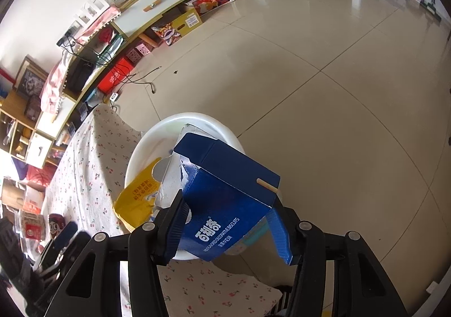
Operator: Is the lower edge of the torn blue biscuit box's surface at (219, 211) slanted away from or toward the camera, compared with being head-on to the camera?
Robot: Away from the camera.
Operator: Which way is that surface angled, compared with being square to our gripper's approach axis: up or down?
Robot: Down.
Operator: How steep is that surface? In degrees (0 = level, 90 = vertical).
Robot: 43°.
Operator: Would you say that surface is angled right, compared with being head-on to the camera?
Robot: No.
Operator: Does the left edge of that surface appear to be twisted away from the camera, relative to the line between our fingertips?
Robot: Yes.
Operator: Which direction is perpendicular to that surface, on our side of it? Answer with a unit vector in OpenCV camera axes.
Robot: x=-0.17, y=0.44, z=-0.88
